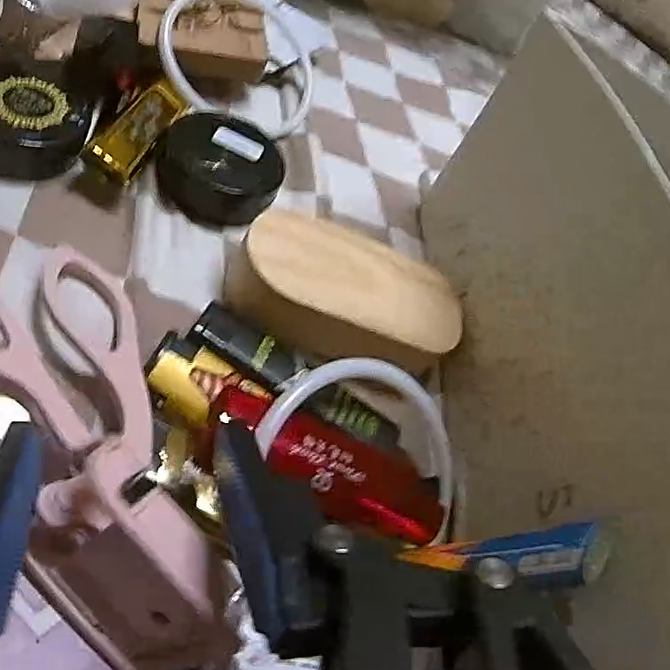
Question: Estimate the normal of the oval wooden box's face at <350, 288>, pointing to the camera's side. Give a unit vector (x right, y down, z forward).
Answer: [0.47, -0.42, -0.77]

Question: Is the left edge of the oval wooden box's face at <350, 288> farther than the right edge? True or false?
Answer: False.

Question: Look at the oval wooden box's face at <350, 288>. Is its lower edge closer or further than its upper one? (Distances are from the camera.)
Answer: Closer.

